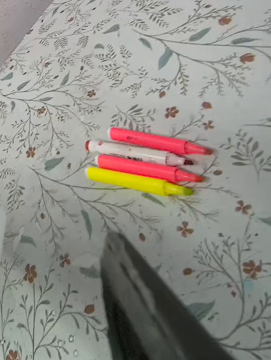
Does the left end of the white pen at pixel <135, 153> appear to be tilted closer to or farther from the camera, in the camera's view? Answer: Farther from the camera
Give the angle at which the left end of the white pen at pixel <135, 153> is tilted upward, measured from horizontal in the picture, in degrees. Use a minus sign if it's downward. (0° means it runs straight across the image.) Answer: 10
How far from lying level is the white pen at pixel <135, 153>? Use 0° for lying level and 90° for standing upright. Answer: 3°
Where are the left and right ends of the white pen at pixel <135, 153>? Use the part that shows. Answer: <85, 144> and <191, 162>
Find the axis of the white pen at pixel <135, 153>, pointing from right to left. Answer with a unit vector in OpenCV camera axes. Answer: x=-0.89, y=-0.15, z=0.42
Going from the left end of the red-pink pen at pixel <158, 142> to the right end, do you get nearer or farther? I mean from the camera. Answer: Nearer
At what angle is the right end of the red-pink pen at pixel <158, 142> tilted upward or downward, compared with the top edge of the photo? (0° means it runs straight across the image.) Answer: 11° downward
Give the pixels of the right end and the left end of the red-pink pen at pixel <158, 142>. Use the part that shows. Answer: <212, 153> and <109, 132>
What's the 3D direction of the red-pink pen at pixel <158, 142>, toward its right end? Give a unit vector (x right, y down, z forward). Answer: x=0.86, y=0.20, z=-0.47
